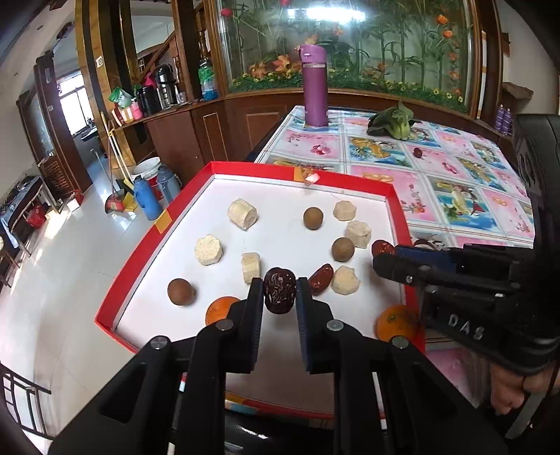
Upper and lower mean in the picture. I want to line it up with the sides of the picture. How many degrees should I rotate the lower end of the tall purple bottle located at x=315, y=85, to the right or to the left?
turn it left by 2 degrees
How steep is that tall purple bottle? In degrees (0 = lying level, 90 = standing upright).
87 degrees
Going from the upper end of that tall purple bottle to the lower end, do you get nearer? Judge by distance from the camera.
no
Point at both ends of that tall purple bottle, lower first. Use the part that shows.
x=316, y=126 and x=313, y=44
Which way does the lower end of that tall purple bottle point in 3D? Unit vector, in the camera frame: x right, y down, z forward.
[0.08, 0.70, 0.71]
